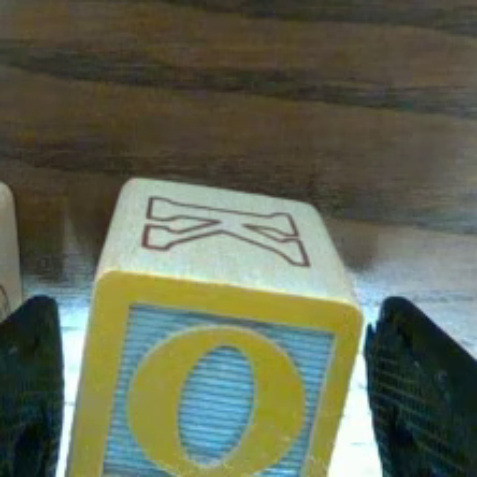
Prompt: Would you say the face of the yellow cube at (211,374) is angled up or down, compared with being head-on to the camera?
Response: down

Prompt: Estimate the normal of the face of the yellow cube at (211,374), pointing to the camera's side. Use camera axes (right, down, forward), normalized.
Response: (0.07, 0.37, -0.93)

